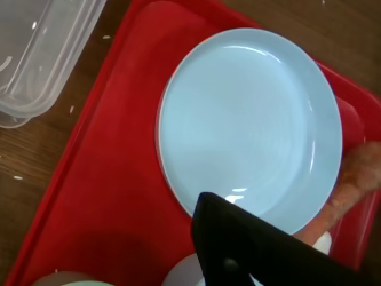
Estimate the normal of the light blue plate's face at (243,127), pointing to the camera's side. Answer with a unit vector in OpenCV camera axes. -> [0.58, 0.07, -0.81]
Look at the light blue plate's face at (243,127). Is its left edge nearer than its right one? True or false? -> True
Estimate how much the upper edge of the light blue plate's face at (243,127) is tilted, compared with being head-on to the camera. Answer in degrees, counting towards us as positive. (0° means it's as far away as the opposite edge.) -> 2
